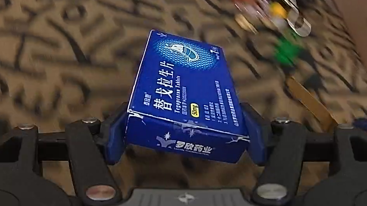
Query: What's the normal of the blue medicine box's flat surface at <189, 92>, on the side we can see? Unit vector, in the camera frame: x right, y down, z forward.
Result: (0.24, -0.73, -0.64)
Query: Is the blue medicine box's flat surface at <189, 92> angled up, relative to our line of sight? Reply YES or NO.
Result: YES
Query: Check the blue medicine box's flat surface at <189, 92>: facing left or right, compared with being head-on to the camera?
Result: right
